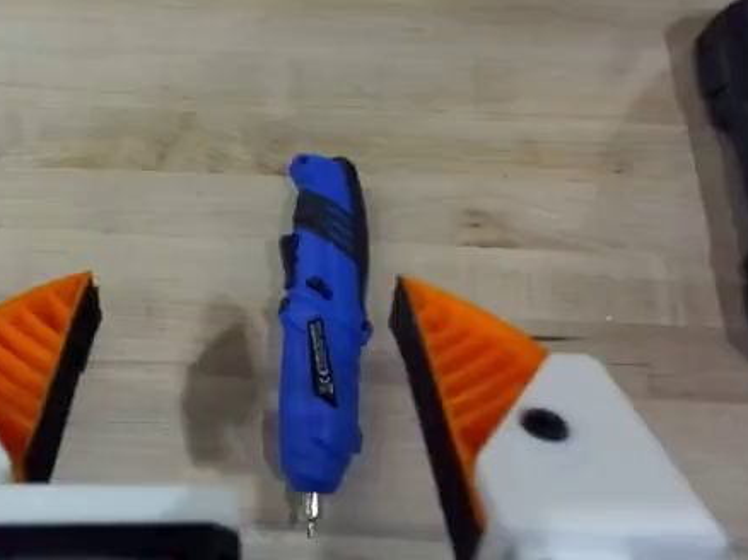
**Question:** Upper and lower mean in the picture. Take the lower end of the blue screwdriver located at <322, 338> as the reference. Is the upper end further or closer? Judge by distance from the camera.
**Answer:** further

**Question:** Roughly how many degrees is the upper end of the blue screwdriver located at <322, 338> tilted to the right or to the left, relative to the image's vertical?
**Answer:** 3 degrees right

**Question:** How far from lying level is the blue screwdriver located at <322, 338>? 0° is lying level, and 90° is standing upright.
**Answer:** 3 degrees

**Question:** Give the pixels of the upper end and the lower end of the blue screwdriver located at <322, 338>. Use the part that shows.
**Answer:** <331, 156> and <312, 537>

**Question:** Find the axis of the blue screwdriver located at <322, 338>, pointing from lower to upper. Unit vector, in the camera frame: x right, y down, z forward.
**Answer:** [0.03, -0.97, 0.24]

